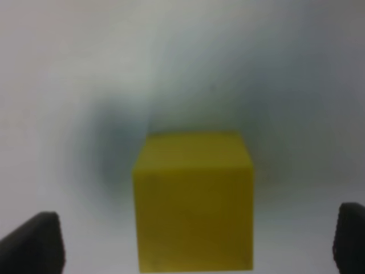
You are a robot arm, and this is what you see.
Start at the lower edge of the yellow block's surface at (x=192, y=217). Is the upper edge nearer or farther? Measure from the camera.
Nearer.
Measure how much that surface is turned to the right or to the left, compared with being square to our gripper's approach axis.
Left by 1 degree.
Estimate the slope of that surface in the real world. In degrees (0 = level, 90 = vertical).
3 degrees.
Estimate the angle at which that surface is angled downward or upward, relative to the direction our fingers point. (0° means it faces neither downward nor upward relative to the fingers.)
Up by 11 degrees.
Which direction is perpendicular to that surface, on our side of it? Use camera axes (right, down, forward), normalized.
(-0.01, 0.20, -0.98)
